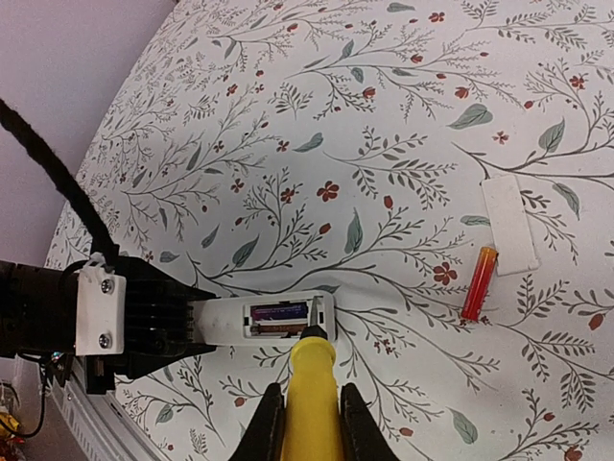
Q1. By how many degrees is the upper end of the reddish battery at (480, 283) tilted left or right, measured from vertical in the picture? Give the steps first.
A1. Ends: upper (490, 247); lower (468, 319)
Result: right by 17°

